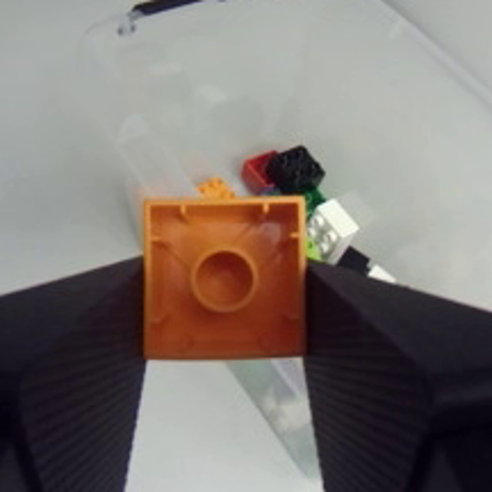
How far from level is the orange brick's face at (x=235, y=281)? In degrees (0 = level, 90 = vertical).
29°
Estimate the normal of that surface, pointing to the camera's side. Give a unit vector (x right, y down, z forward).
x=0.02, y=-0.03, z=-1.00
